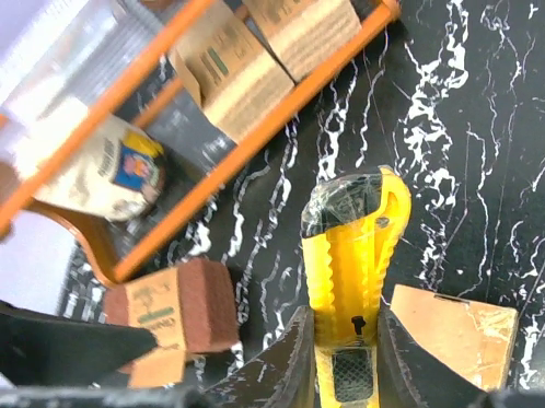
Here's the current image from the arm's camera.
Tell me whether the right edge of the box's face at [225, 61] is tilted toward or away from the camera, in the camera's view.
toward
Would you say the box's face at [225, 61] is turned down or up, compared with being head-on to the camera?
up
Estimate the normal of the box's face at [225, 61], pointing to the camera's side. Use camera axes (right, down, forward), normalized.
(-0.51, -0.30, -0.80)
